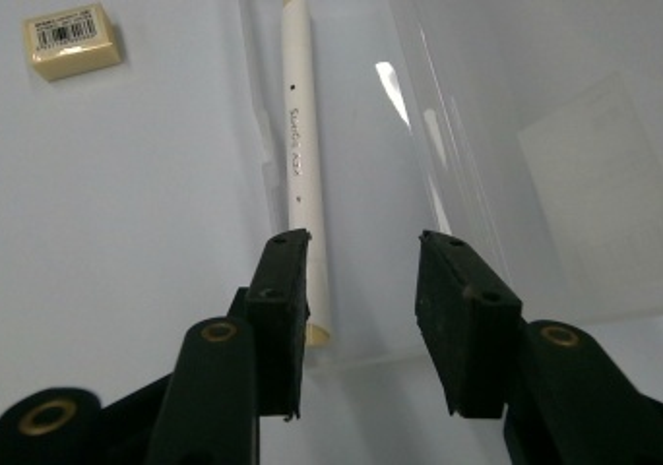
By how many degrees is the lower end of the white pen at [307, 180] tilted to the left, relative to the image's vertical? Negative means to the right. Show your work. Ends: lower [322, 343]; upper [291, 0]
Result: -5
